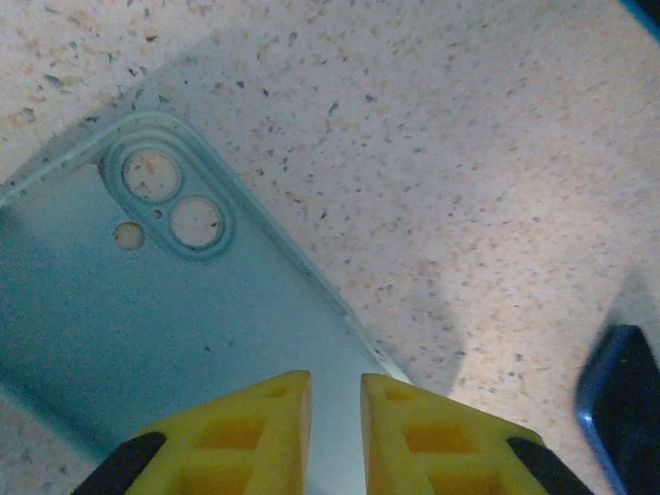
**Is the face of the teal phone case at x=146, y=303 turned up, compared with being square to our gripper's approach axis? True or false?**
true

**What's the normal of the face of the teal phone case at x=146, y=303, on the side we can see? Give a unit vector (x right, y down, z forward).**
[0.50, -0.09, -0.86]

